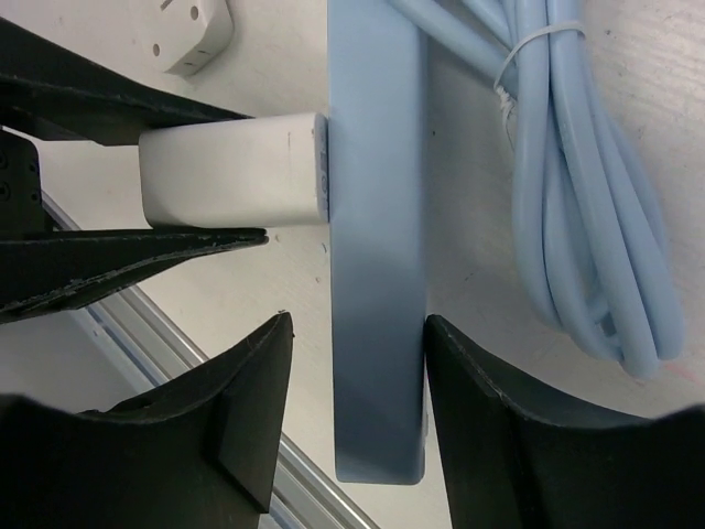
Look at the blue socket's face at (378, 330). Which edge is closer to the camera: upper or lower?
The upper edge.
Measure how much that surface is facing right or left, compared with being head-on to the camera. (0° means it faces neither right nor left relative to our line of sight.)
7 degrees left.
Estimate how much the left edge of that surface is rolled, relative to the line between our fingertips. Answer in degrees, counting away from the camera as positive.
9
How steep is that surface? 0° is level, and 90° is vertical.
27 degrees.
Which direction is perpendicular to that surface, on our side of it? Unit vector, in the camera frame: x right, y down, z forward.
x=-0.18, y=0.14, z=-0.97
